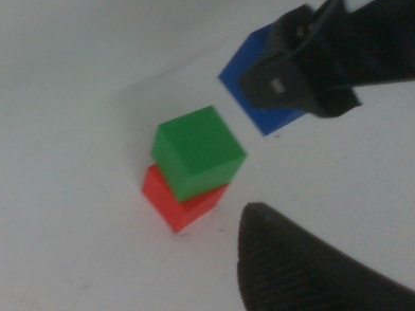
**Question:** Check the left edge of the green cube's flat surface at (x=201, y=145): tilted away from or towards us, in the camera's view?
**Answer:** Towards

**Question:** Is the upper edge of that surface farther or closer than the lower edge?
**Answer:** Farther

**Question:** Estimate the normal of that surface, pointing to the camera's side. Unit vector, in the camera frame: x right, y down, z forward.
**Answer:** x=0.19, y=-0.53, z=-0.83

